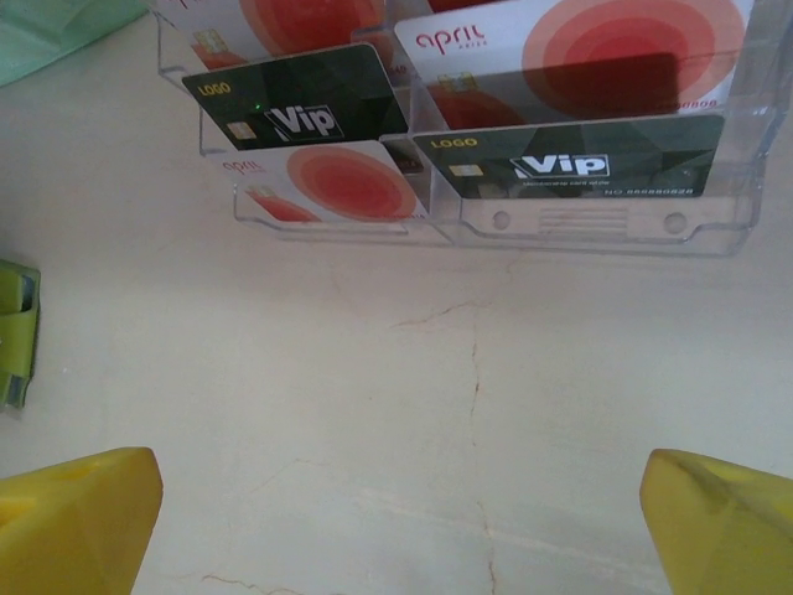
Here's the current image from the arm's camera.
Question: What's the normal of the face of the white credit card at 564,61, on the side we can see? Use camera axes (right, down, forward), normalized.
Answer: [-0.21, 0.95, -0.23]

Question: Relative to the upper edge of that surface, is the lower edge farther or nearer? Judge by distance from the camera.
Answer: farther

